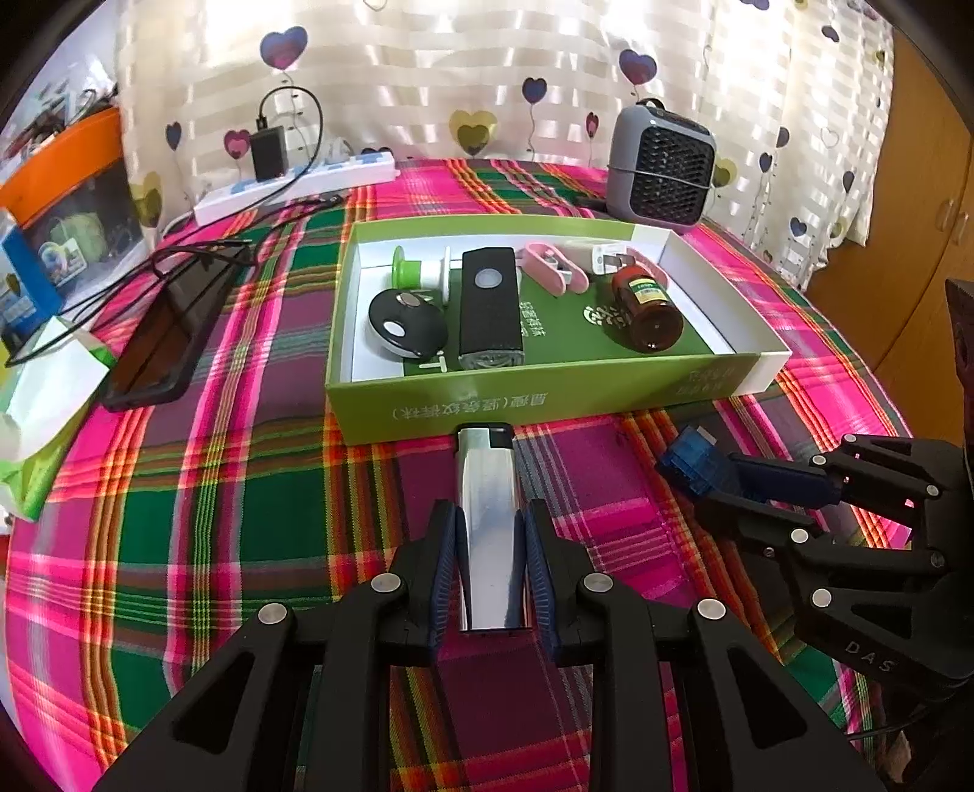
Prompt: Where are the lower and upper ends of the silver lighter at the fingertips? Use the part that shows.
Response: (494, 631) and (484, 421)

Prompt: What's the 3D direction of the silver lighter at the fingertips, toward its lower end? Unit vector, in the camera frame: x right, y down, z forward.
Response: (0.04, 0.77, -0.63)

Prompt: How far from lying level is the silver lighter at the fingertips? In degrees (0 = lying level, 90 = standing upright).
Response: 2 degrees.

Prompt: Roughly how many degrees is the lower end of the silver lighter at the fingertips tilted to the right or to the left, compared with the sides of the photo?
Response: 3 degrees right.

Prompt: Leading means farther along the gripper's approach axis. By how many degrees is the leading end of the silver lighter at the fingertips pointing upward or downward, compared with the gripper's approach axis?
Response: 38 degrees up.

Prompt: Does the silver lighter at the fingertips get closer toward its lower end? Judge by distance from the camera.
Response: Yes.

